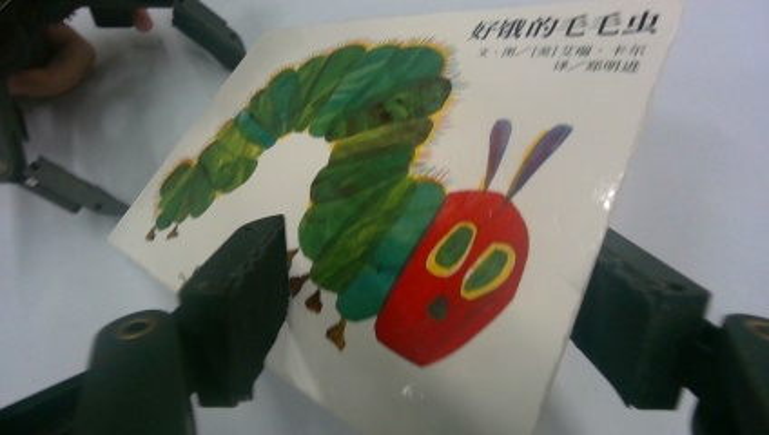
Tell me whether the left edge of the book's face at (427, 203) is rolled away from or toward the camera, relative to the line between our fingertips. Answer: Away from the camera.
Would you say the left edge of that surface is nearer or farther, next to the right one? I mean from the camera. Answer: Farther.
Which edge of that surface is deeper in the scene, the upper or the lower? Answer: The upper edge.
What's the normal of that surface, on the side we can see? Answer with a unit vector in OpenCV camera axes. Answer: x=-0.44, y=-0.40, z=-0.80
